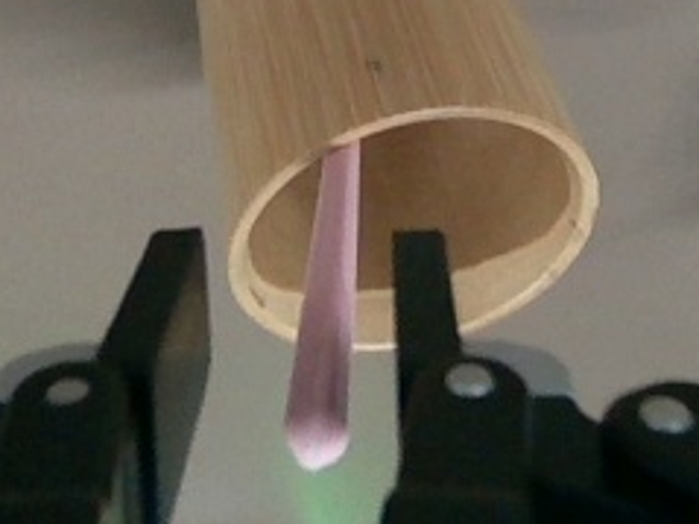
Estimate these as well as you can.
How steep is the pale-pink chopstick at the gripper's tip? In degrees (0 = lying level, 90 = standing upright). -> 64°.
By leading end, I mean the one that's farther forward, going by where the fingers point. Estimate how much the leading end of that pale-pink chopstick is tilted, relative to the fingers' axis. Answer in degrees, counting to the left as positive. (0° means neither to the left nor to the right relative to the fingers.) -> -2
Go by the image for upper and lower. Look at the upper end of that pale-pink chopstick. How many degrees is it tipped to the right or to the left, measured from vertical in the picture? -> To the right by 6°.
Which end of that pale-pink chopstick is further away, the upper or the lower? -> The upper end.
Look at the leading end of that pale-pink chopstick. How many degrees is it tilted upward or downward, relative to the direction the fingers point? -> Upward by 4°.
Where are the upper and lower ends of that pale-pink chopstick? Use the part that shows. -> <345, 140> and <310, 470>
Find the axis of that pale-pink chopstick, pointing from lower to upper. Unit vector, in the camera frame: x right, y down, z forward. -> [0.04, -0.49, 0.87]
